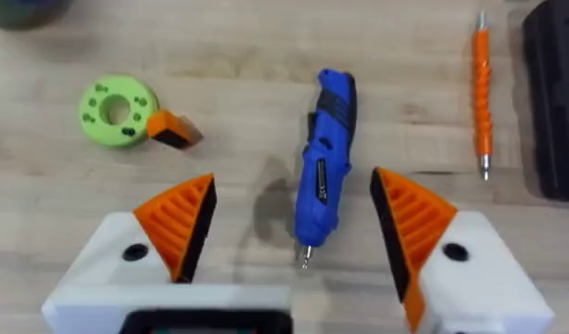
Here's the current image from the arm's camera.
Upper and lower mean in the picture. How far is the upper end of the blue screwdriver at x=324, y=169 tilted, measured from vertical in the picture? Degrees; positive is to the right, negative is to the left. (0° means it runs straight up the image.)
11
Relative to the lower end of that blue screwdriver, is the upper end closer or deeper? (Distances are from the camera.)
deeper
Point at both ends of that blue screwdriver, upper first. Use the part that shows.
x=343, y=71 and x=304, y=268
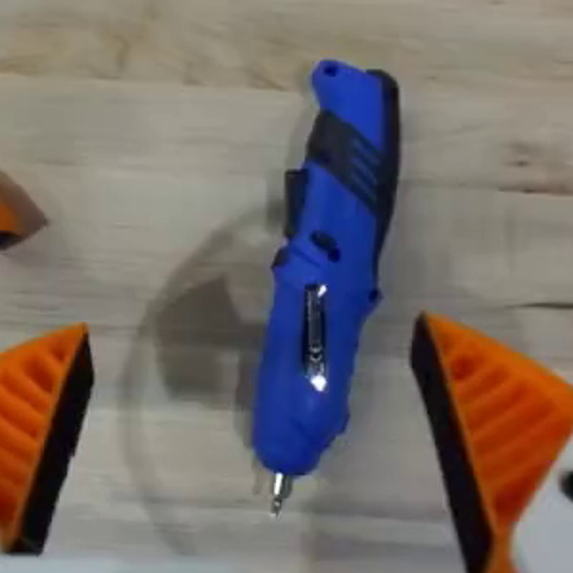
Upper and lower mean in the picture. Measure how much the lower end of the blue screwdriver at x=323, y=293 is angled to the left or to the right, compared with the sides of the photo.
11 degrees left
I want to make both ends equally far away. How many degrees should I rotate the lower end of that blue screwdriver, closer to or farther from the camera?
turn it 1 degree farther from the camera
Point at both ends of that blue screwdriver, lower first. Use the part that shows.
x=280, y=516 and x=367, y=65
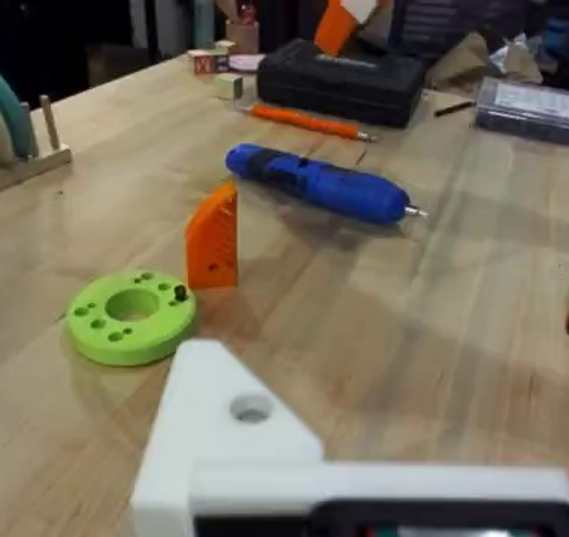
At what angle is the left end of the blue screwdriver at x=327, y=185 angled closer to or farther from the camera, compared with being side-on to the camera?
25 degrees farther
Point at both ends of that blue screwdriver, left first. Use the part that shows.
x=226, y=156 and x=426, y=214
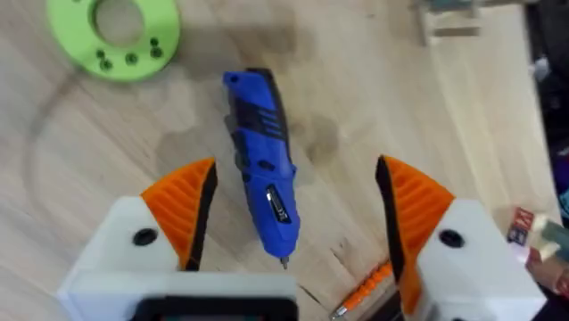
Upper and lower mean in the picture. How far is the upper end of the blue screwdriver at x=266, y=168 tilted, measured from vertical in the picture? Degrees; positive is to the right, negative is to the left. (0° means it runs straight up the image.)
-10
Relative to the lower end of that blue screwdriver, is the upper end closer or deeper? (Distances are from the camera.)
closer
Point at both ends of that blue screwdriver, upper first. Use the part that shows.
x=249, y=68 and x=284, y=269
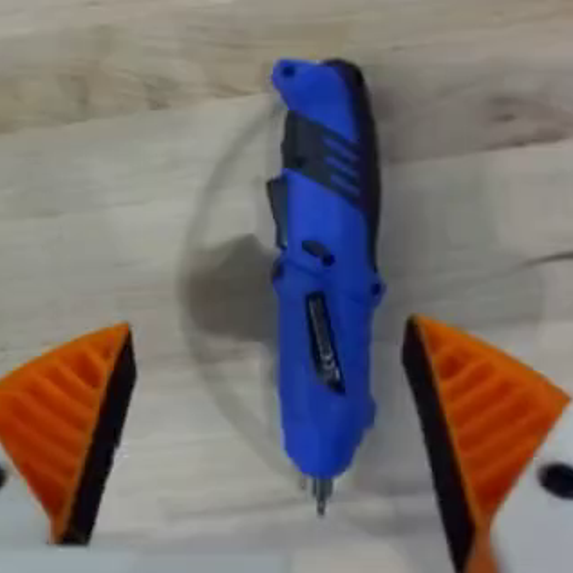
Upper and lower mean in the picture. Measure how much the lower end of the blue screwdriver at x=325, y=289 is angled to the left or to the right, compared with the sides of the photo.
1 degree left
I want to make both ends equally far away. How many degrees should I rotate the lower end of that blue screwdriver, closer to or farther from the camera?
turn it 5 degrees closer to the camera
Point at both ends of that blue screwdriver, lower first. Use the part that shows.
x=322, y=514 and x=329, y=58
